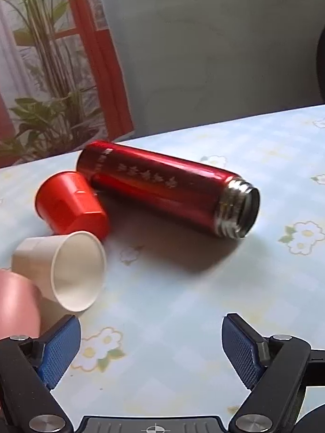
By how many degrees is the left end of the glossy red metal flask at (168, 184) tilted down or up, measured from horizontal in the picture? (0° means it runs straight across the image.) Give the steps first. Ends: left (80, 154); right (255, 218)
Result: up by 20 deg
